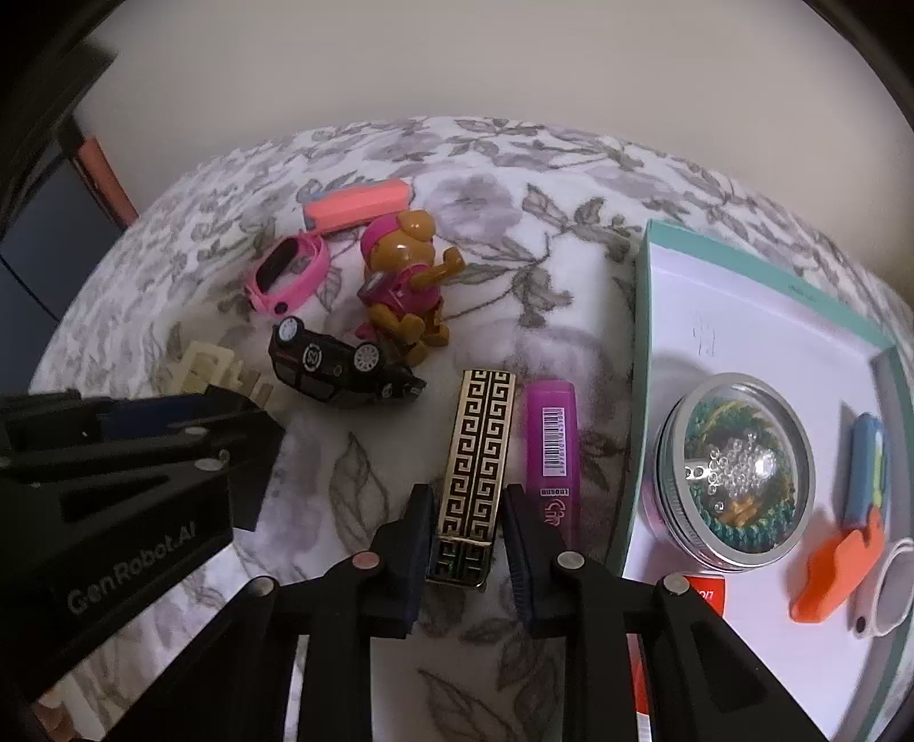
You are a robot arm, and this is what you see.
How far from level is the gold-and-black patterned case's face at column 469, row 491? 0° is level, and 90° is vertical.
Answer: 1 deg
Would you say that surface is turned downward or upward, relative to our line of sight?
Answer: Upward
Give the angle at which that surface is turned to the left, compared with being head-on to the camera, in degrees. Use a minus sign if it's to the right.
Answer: 6
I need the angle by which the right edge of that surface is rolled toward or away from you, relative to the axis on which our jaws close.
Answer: Toward me by 7 deg
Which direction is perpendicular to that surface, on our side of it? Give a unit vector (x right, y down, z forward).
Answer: (-0.13, -0.50, -0.85)
